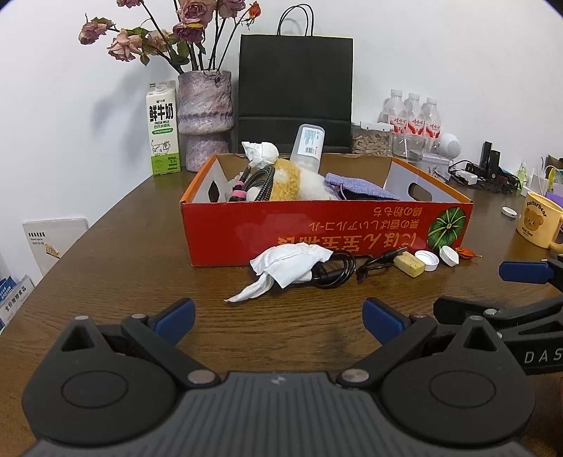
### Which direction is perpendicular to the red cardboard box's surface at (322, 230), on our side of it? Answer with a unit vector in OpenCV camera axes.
x=0.10, y=0.51, z=-0.86

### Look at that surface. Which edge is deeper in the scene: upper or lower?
Lower

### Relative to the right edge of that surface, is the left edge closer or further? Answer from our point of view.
Closer

